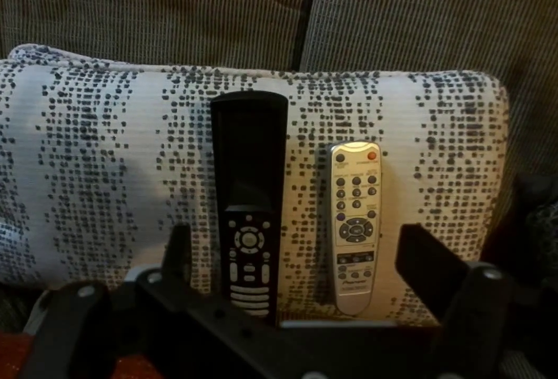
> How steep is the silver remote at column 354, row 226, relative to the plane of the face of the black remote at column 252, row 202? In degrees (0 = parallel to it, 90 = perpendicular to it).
6°
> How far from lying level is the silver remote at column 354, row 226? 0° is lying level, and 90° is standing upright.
2°
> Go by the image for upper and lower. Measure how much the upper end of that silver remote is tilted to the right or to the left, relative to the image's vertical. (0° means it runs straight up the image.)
1° to the right
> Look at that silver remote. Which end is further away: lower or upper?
the lower end
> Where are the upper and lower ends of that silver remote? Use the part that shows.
column 356, row 141 and column 353, row 315
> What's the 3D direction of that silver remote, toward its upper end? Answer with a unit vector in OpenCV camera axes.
[-0.02, -0.97, -0.22]
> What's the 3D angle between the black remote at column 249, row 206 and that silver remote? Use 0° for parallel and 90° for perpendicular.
7°
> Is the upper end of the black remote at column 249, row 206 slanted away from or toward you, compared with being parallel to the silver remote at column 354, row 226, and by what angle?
6° toward me
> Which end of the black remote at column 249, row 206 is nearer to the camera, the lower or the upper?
the upper end
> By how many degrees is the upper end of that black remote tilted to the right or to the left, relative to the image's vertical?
1° to the left
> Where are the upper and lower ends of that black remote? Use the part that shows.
column 248, row 91 and column 250, row 323
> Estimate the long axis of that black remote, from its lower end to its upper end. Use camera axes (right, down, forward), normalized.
[0.02, -0.95, -0.33]
